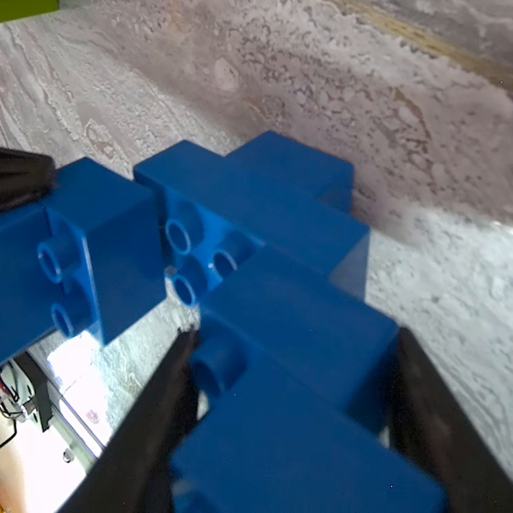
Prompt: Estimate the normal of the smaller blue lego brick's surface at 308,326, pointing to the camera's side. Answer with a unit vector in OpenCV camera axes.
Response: [0.00, -0.67, -0.74]

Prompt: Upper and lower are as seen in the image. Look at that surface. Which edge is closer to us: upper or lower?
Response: lower

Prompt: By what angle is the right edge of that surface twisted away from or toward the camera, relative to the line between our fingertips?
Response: 2 degrees away

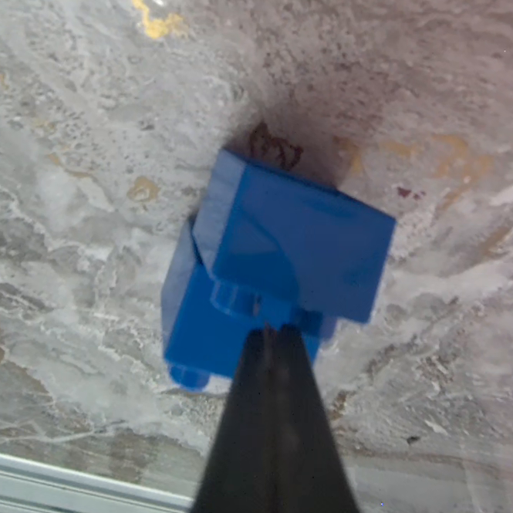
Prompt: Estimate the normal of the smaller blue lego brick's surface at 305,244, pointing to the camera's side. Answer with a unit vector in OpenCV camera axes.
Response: [0.20, 0.18, -0.96]

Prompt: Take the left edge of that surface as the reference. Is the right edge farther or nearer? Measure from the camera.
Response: farther

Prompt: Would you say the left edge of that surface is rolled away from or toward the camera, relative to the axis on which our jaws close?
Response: toward

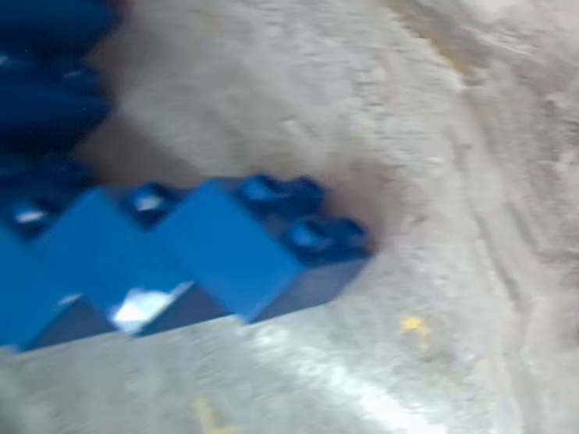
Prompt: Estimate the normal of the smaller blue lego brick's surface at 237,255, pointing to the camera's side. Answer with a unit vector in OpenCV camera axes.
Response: [-0.55, -0.01, -0.84]

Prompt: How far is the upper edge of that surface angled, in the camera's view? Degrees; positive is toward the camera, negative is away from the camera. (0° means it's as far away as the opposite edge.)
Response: 3

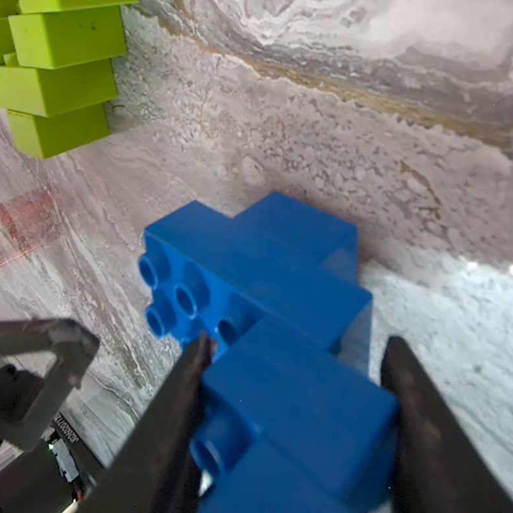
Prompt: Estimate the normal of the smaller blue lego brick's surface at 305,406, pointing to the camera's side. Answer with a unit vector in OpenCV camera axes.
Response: [-0.08, -0.81, -0.59]

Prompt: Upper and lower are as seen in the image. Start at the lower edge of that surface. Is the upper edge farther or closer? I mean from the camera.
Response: farther

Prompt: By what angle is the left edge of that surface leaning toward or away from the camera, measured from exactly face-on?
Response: 2 degrees away

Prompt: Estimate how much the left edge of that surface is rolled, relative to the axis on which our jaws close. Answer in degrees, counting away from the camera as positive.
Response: 3

